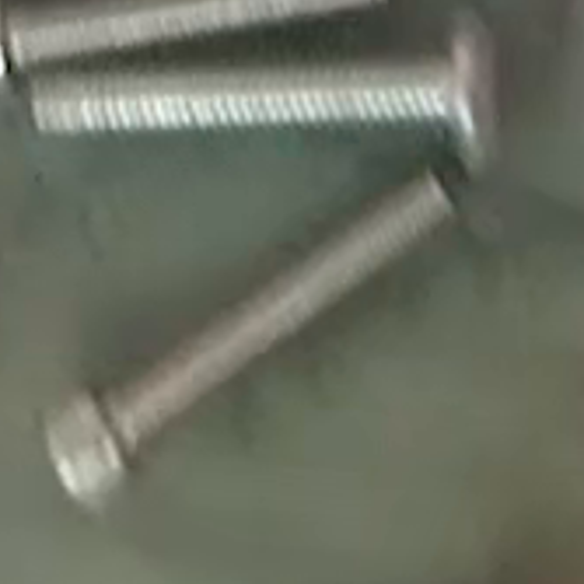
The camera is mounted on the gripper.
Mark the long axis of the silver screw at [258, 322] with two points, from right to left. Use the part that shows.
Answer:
[459, 179] and [52, 469]
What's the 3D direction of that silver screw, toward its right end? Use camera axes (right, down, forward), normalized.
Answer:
(0.83, -0.54, -0.15)
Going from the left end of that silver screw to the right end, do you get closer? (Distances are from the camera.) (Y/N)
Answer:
Y
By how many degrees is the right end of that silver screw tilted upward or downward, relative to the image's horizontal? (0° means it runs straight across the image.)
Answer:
Up by 35°.
